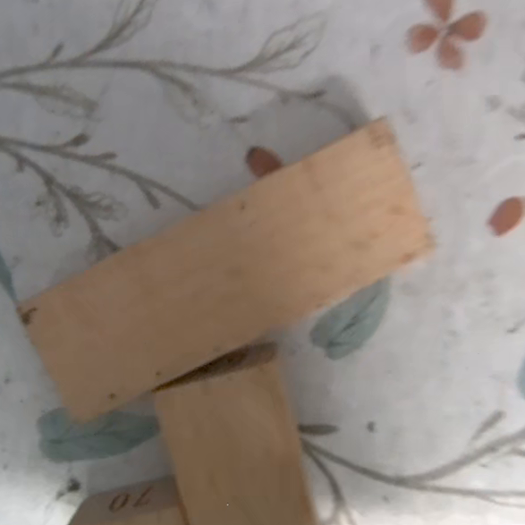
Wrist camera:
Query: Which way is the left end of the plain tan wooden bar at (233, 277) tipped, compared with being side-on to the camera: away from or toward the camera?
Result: away
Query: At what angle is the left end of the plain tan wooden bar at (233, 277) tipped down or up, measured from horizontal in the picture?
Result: 28 degrees down
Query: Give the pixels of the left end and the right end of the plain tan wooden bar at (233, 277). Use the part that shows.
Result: (47, 375) and (413, 181)
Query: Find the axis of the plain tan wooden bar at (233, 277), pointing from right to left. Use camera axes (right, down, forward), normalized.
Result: (-0.89, 0.44, 0.10)
